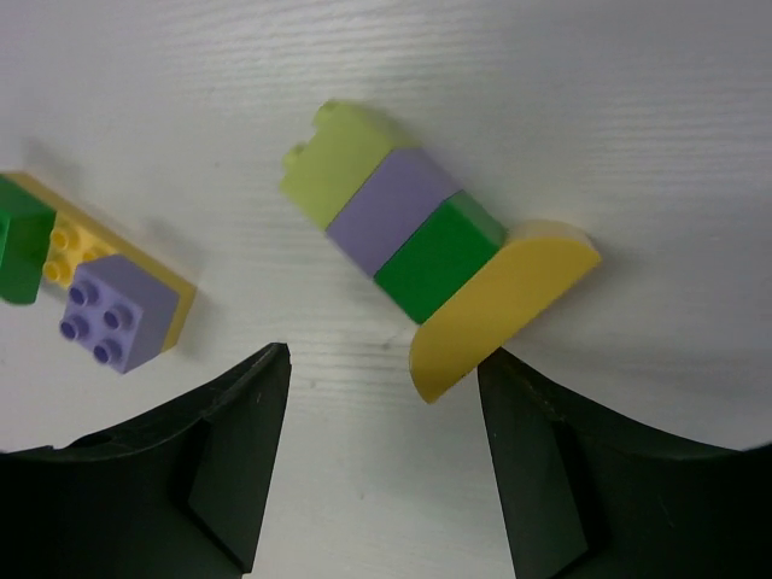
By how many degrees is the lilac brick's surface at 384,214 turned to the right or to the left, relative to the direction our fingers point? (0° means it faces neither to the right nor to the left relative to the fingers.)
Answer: 20° to the left.
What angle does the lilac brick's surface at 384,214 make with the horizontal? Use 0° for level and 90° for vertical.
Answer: 3°.
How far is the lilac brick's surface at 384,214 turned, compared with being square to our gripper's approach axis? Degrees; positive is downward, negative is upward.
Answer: -36
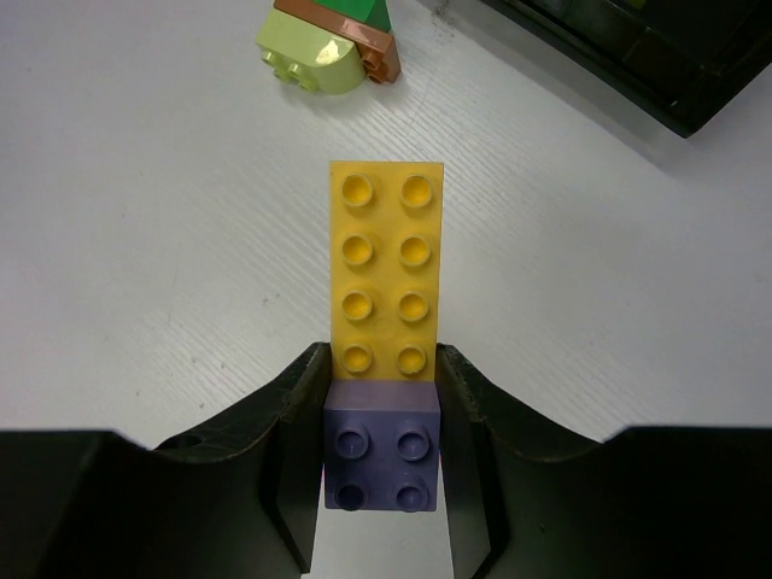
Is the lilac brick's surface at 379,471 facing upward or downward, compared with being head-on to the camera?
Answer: Downward.
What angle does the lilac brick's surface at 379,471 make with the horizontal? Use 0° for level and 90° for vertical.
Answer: 15°.
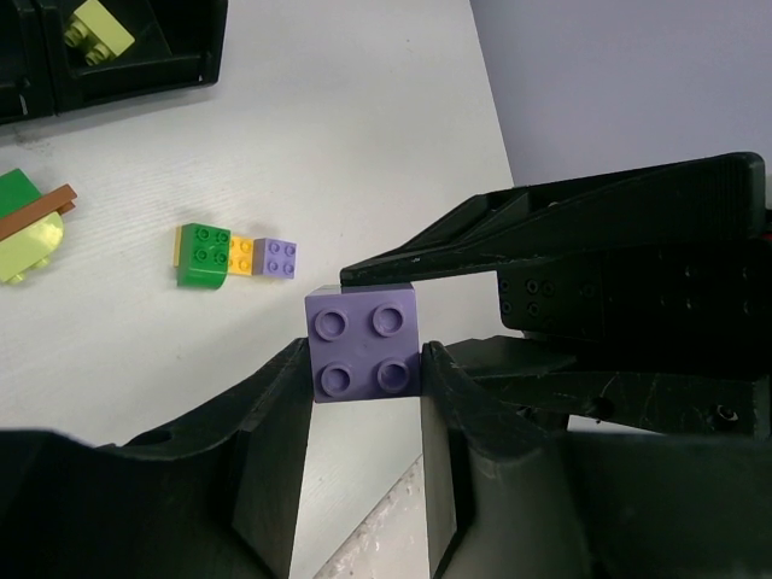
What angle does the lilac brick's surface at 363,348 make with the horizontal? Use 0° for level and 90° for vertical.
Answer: 42°.
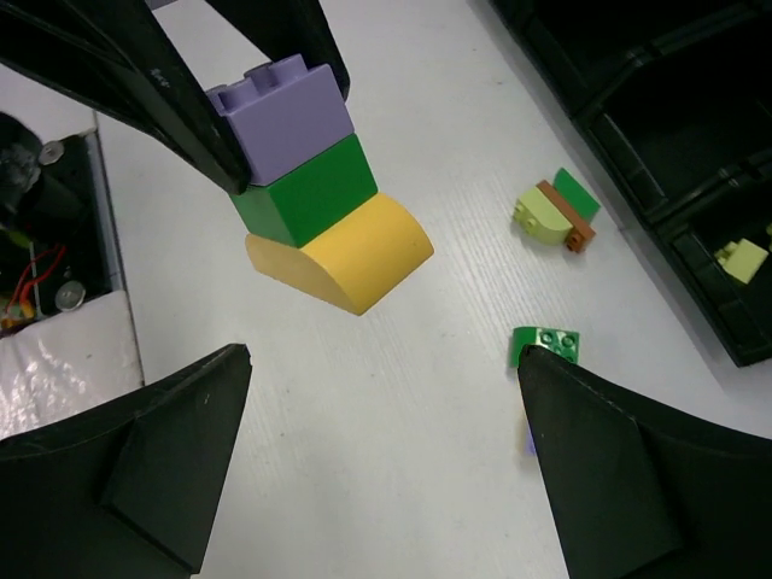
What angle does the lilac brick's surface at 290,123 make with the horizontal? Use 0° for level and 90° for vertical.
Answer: 56°.
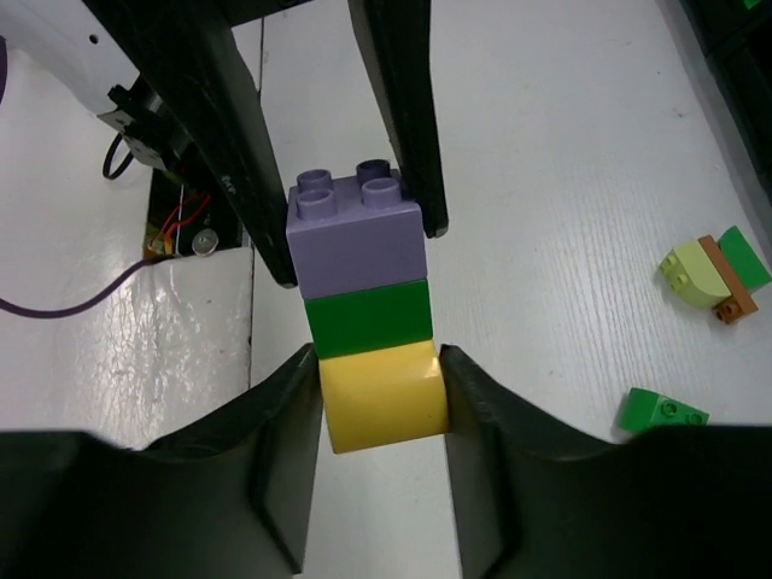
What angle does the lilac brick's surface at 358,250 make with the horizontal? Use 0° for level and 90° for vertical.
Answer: 55°.
